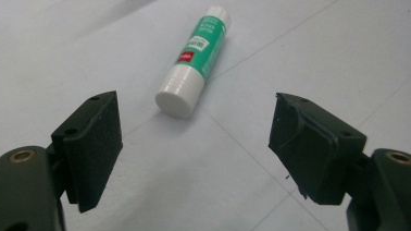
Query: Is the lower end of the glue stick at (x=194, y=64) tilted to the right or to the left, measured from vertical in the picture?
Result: to the left
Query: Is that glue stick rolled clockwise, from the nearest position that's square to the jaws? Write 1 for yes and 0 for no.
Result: 1
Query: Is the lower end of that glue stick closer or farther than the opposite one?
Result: closer
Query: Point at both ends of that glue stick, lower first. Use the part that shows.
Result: (x=169, y=114) and (x=222, y=8)
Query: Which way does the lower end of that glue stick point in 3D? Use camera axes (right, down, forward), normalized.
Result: x=-0.33, y=0.79, z=-0.51
